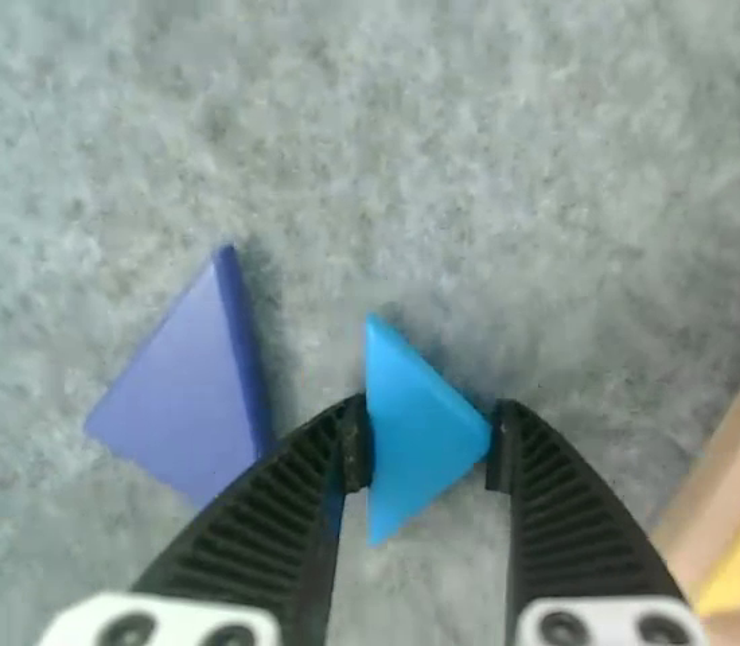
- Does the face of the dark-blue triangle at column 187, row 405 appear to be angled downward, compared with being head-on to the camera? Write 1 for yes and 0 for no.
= 1
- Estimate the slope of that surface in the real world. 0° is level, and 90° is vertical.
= 3 deg
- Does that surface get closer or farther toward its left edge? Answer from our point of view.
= Farther
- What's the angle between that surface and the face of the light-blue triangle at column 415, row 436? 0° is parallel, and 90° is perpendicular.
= 4 deg
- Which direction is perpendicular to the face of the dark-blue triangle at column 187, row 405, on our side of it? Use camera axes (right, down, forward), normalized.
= [-0.16, 0.33, -0.93]
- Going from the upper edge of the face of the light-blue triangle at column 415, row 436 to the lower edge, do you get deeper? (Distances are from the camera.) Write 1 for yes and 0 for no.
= 1
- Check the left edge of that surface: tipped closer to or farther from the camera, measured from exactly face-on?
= Farther from the camera
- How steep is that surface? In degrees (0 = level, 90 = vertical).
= 7 deg
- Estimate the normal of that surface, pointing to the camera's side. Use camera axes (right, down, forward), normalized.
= [-0.23, 0.33, -0.92]
